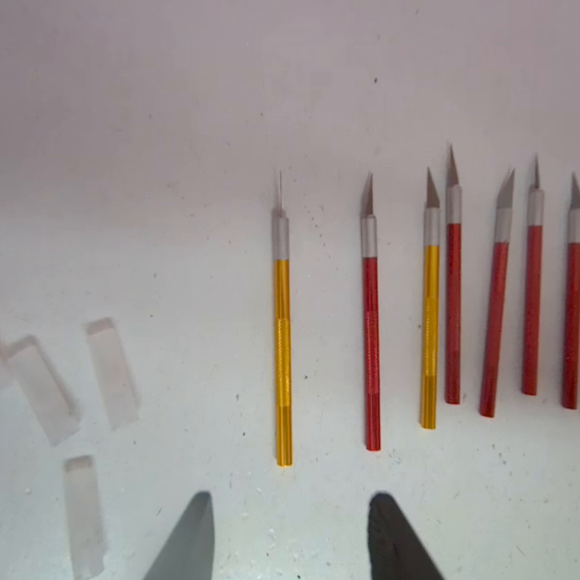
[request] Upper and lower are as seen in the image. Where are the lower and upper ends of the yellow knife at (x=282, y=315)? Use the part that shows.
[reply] (x=285, y=467) and (x=279, y=173)
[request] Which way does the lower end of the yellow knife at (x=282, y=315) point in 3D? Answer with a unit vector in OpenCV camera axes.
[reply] (0.02, 1.00, -0.03)
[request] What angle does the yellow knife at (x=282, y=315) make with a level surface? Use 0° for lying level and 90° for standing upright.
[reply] 0 degrees
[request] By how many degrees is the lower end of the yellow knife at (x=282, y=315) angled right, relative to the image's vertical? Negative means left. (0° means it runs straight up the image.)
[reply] 1
